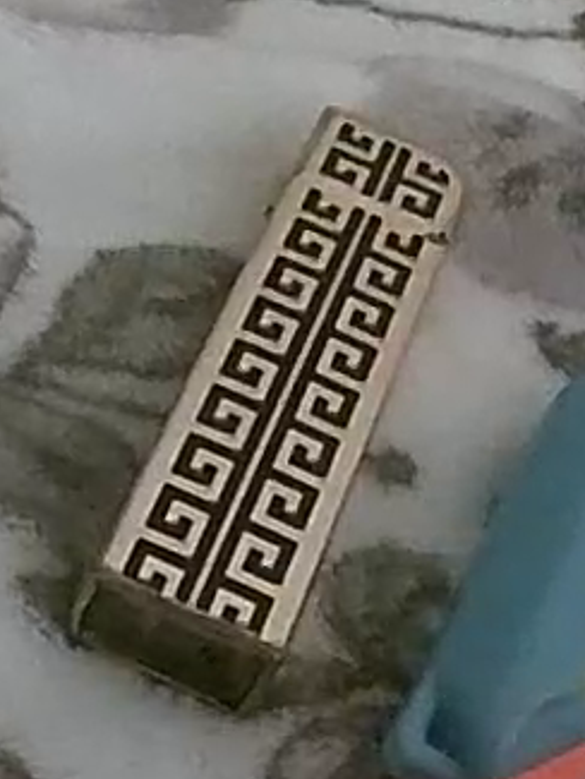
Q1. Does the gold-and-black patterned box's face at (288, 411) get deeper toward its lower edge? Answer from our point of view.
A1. no

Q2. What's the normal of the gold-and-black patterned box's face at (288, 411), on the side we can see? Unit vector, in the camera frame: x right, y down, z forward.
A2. (0.29, -0.56, -0.77)

